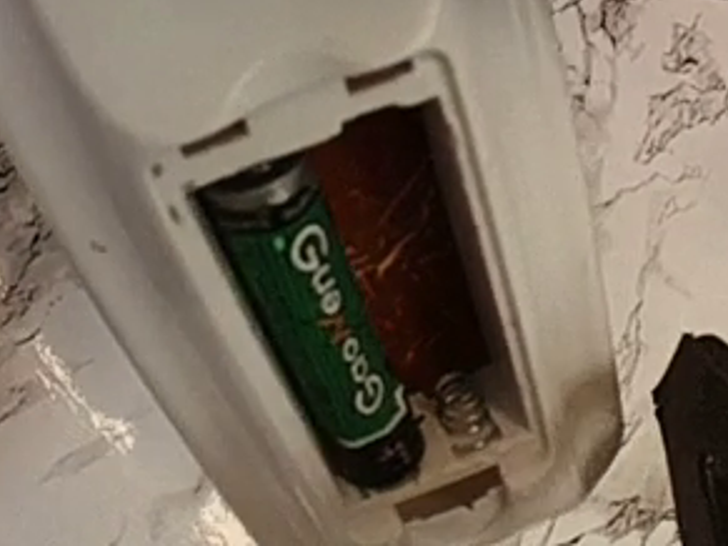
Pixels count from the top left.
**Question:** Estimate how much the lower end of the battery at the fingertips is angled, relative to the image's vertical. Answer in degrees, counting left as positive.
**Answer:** -24

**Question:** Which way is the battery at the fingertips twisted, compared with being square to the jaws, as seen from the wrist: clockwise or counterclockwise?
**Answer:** counterclockwise

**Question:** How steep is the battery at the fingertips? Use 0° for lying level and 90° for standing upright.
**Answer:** 29°

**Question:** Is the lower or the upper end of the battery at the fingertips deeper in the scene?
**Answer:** the lower end

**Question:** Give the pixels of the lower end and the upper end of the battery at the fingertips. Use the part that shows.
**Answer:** (392, 486) and (252, 168)

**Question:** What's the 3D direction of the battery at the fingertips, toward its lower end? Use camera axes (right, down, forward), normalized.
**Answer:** x=0.28, y=0.75, z=0.60

